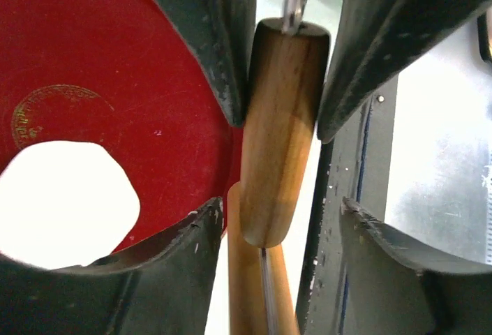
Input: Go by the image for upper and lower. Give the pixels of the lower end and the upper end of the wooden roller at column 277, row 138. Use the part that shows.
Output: column 260, row 247 and column 295, row 21
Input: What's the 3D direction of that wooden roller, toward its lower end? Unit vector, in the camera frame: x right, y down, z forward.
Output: [-0.08, 0.83, 0.55]
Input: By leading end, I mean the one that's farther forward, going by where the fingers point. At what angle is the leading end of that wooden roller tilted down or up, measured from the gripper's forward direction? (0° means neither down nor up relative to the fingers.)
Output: 73° up.
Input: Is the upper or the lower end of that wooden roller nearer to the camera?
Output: Upper.
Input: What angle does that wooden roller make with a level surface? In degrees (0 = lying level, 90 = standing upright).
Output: 36°.
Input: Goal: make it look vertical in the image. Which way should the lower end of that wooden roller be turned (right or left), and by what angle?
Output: Turn it 9° right.
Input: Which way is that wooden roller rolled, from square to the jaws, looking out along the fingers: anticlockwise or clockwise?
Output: Clockwise.
